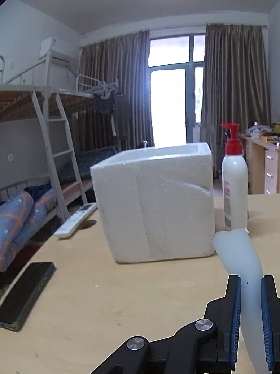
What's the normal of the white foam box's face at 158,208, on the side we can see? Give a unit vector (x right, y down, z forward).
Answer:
x=-0.22, y=0.29, z=-0.93
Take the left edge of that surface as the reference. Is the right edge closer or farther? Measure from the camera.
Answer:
closer
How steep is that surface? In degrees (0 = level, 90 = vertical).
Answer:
90°
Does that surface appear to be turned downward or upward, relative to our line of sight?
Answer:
down
